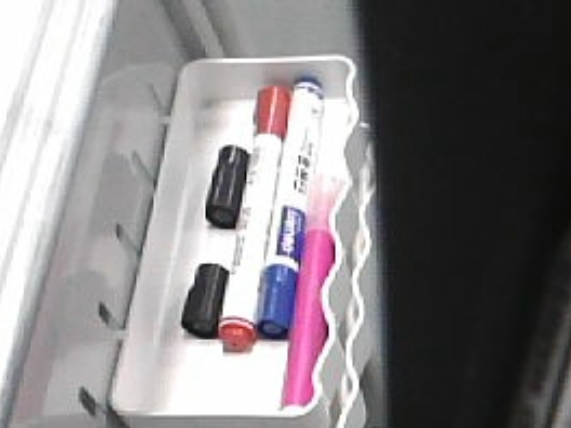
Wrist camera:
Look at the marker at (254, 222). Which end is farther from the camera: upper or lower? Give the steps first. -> Ends: upper (277, 85); lower (233, 352)
Axis, lower to upper (right, down, forward): [0.14, -0.76, 0.64]
Result: upper
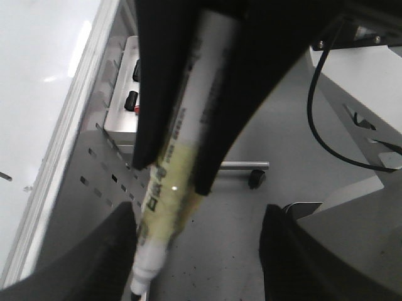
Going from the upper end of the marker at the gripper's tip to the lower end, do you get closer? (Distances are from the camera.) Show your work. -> Ends: lower (136, 300); upper (221, 13)
Axis, upper to lower (right, down, forward): [-0.28, 0.89, 0.37]
Result: nope
